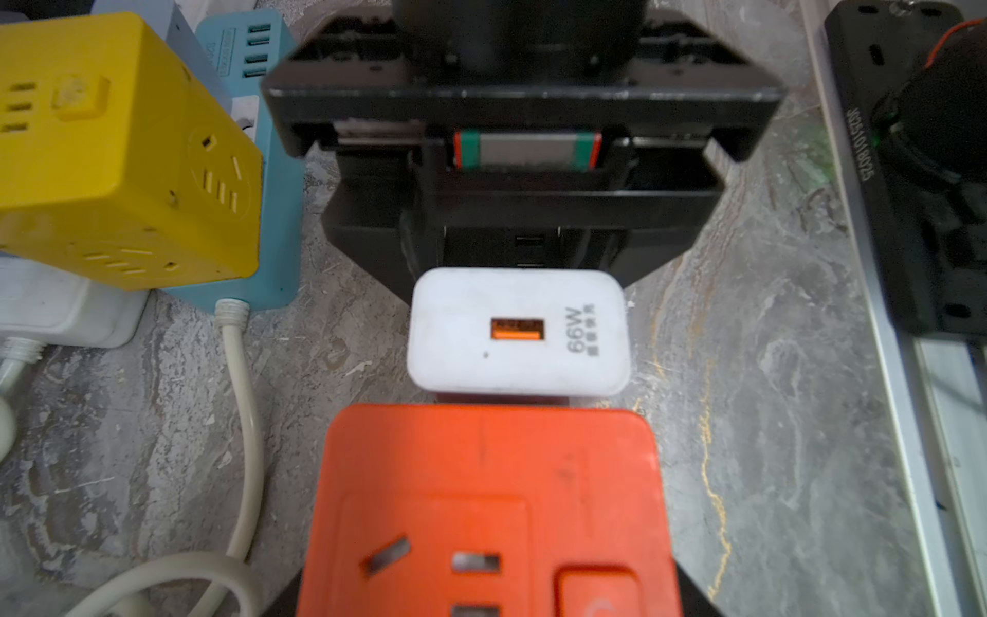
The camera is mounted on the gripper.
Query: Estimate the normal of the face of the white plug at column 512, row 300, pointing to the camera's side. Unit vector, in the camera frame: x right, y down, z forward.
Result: x=-0.03, y=-0.35, z=-0.93
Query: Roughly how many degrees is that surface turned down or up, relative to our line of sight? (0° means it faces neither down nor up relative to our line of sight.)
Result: 22 deg up.
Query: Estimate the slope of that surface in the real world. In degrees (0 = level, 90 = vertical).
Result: 2 deg.
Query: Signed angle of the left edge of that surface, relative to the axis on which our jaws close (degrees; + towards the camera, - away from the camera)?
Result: -3
